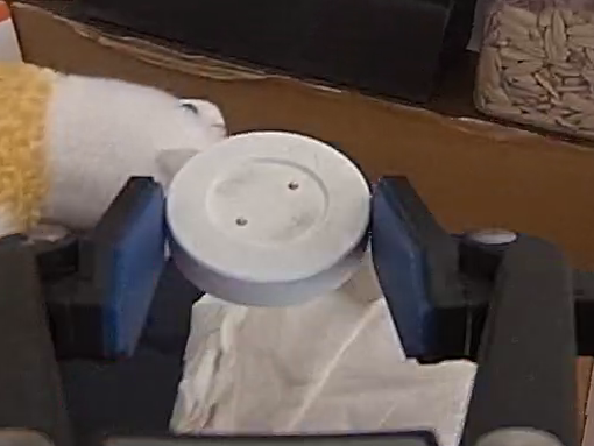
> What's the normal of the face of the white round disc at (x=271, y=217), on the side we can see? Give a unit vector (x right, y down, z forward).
(-0.01, -0.58, -0.81)
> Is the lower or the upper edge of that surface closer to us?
Lower.
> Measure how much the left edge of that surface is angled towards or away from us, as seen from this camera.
Away by 2°.
